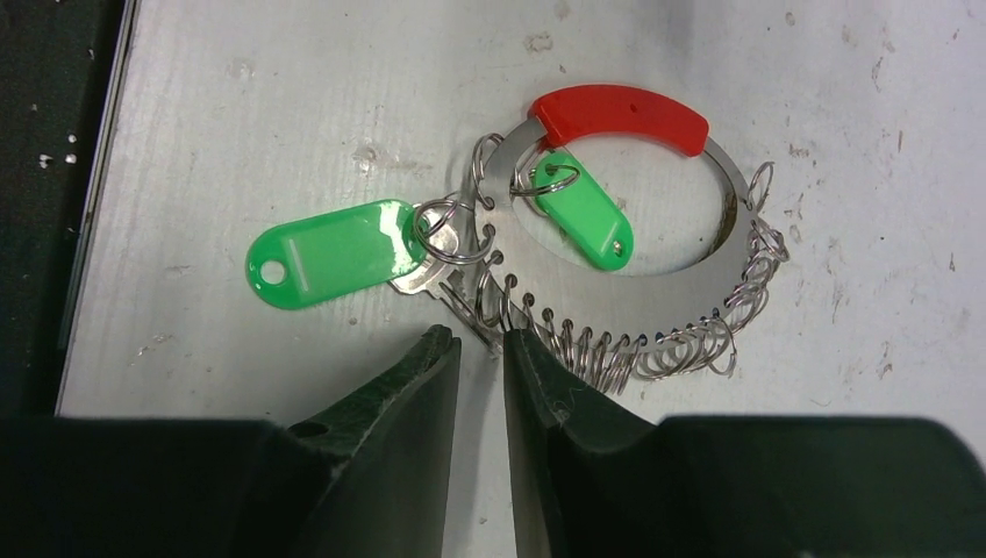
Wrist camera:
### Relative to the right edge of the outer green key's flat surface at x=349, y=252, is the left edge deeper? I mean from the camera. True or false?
False.

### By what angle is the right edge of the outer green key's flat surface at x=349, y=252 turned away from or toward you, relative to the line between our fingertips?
28° away from me.

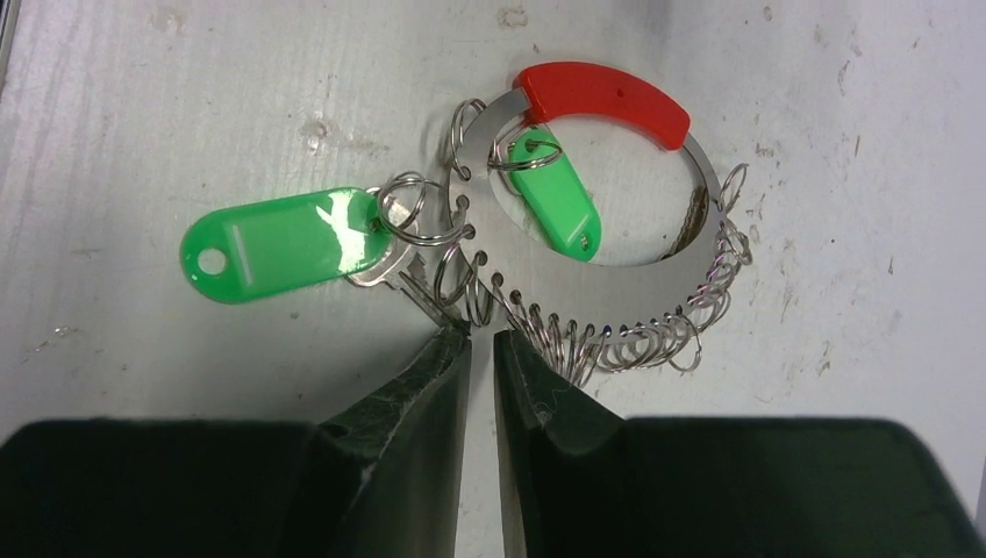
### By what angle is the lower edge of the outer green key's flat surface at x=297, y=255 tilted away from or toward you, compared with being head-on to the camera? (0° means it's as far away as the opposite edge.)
2° away from me.

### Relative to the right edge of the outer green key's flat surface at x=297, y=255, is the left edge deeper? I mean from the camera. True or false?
False.

